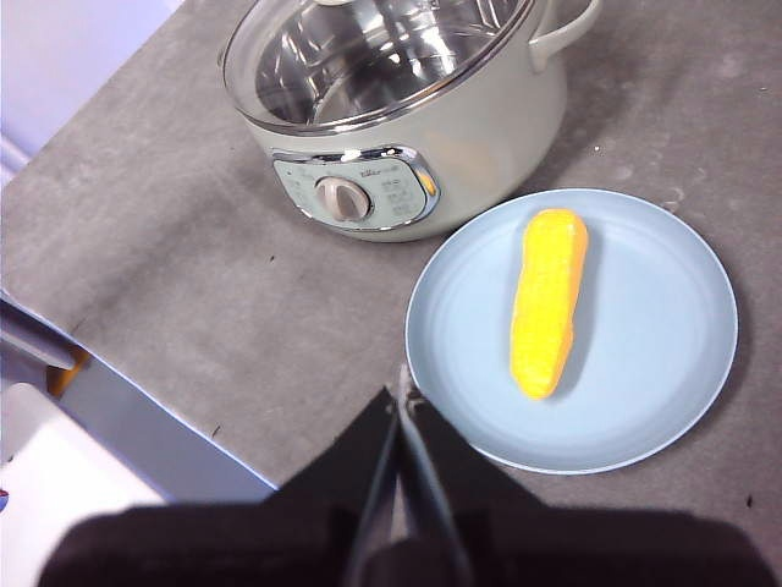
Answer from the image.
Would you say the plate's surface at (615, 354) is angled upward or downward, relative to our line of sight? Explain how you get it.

Normal (right, down, forward): x=-0.33, y=-0.50, z=-0.80
Result: Up

